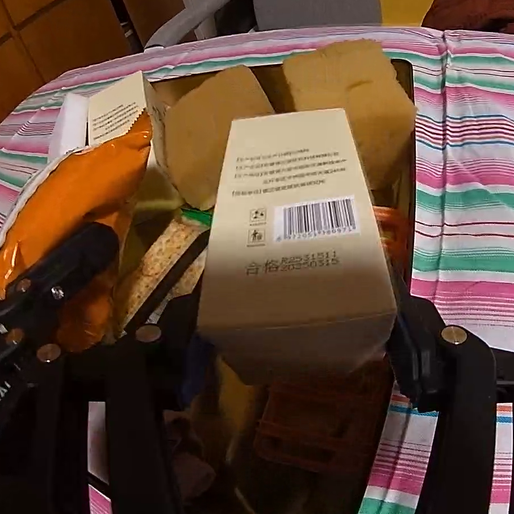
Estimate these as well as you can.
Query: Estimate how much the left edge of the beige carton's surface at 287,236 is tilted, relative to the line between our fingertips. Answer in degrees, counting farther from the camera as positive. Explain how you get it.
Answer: Normal (right, down, forward): x=-0.21, y=-0.55, z=-0.81
Line between the fingertips: x=0.99, y=0.02, z=-0.11
Result: 7
